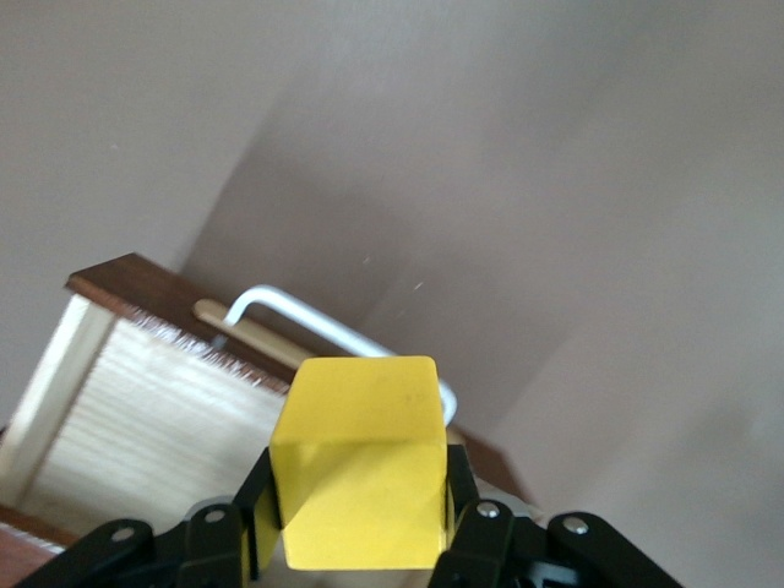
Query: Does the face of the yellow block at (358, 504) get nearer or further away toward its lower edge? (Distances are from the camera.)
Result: further away
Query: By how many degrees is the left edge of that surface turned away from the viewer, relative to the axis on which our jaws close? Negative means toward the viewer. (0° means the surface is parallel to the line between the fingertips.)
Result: 3
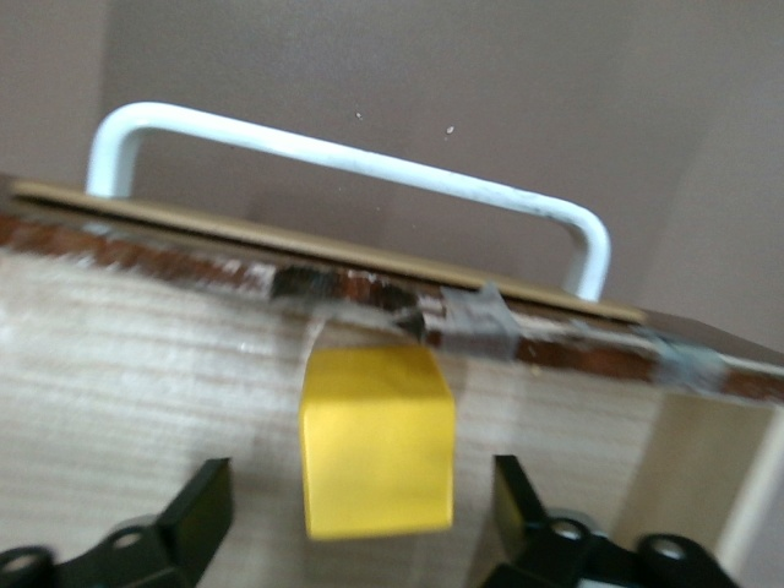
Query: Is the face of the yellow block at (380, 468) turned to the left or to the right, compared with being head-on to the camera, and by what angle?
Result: right by 5 degrees
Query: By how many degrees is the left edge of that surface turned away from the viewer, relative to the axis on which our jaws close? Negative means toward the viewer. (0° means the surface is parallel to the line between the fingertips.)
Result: -5
